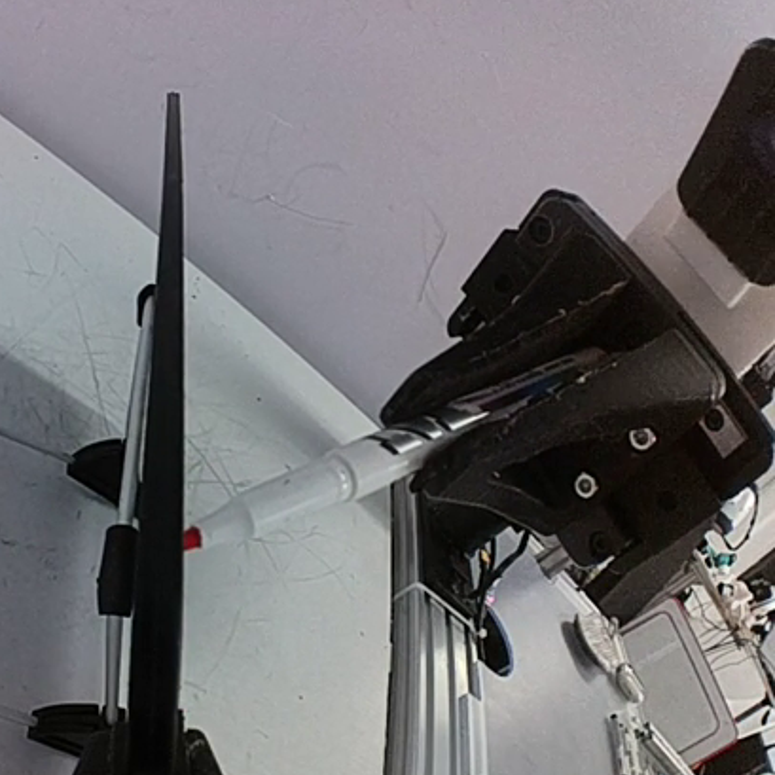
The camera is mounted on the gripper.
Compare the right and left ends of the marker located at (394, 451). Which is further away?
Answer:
Right
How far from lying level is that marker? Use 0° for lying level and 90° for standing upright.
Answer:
39°
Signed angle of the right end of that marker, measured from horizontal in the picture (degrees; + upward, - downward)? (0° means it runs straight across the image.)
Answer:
25
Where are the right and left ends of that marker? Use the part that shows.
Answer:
(601, 348) and (183, 545)
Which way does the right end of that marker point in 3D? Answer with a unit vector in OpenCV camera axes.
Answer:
(0.79, -0.33, 0.51)
